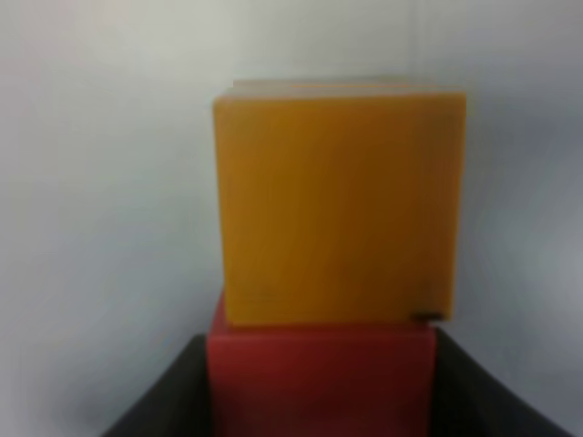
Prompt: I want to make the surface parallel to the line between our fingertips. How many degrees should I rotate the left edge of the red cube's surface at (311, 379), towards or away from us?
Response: Turn it 1 deg towards us.

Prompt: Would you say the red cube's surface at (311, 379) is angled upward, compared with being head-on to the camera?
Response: No.

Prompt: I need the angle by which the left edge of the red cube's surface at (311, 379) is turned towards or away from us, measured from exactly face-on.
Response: 3 deg towards.

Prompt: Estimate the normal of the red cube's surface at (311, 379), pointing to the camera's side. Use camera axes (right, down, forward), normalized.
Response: x=0.01, y=0.34, z=-0.94

